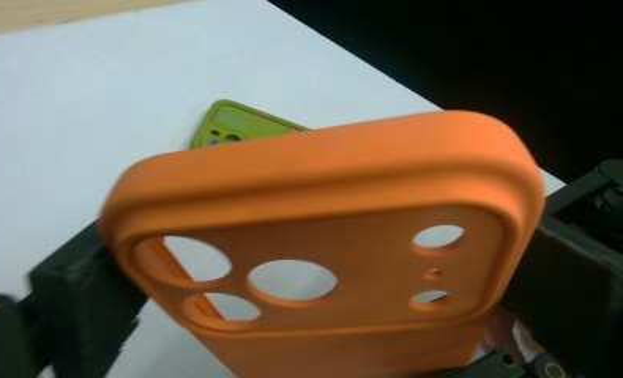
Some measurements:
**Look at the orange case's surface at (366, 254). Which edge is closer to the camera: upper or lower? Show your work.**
Normal (right, down, forward): [0.01, 0.69, -0.72]
Result: the upper edge

